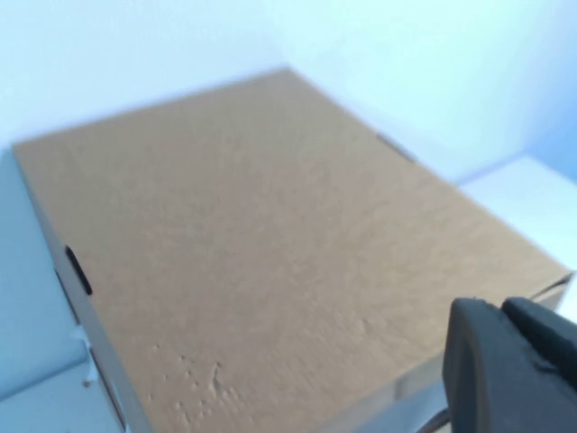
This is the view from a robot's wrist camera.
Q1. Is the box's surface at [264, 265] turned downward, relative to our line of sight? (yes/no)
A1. no

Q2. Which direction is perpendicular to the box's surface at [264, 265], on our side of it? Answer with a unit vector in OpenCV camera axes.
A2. x=0.03, y=-0.74, z=-0.67

